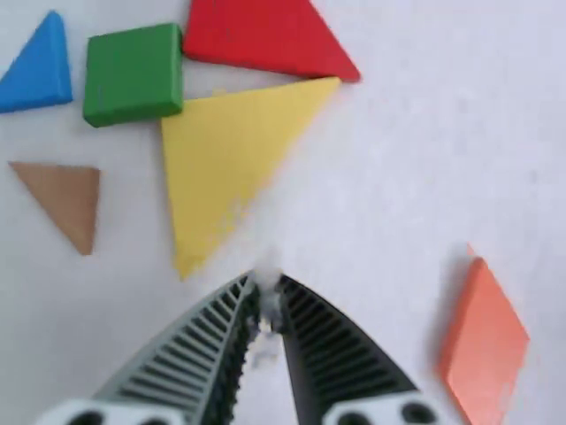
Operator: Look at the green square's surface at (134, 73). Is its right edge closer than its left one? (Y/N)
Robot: Y
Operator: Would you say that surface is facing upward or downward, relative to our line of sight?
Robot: Up.
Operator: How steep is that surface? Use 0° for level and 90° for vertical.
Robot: 12 degrees.
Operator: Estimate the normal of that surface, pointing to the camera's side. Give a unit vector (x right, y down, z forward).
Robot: x=-0.18, y=-0.15, z=-0.97
